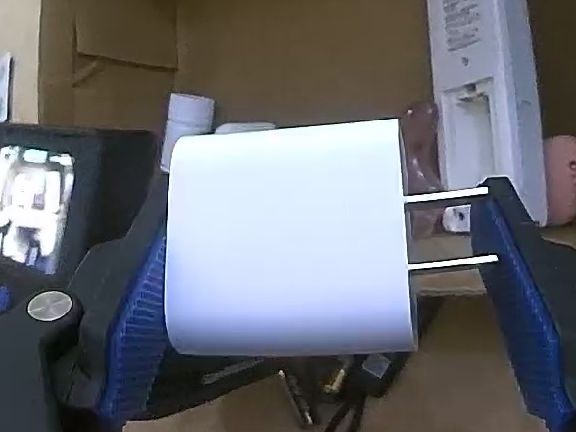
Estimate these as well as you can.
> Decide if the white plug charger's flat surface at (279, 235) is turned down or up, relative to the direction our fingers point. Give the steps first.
Normal (right, down, forward): [-0.16, -0.15, -0.98]
Fingers: [0.07, -0.52, 0.85]
Result: up
